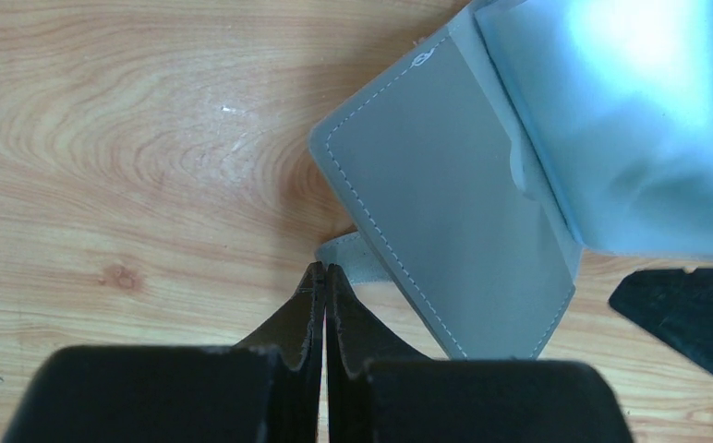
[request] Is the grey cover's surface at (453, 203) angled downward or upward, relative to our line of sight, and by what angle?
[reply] 5° up
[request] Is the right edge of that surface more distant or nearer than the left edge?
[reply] more distant
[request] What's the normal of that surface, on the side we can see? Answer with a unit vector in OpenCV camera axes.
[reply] (0.55, -0.03, -0.83)
